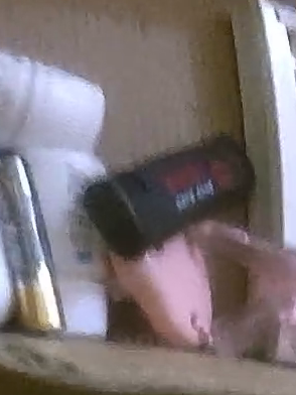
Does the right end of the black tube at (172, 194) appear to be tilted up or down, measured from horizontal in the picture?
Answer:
up
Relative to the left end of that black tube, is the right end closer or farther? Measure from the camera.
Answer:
farther
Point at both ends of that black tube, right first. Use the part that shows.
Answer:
(250, 157) and (95, 234)
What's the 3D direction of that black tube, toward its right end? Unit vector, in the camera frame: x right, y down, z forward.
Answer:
(0.49, -0.25, 0.83)
